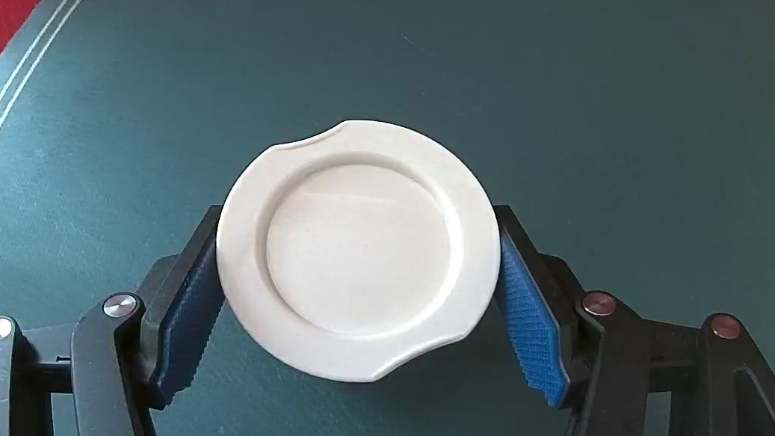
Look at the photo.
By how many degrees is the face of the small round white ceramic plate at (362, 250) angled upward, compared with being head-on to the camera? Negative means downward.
17
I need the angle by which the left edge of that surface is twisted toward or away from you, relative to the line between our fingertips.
2 degrees away from me.
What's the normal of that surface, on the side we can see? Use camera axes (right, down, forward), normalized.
[0.02, -0.36, -0.93]
